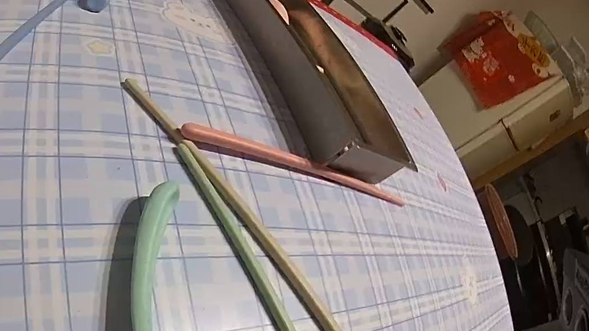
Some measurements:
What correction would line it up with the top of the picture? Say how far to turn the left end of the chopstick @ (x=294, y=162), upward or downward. Turn it down by 19°.
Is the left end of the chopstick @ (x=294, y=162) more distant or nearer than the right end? Nearer.
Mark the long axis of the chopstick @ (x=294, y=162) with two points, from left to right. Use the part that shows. (x=180, y=130) and (x=404, y=205)
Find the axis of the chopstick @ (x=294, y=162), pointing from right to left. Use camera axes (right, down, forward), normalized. x=-0.71, y=-0.21, z=-0.67
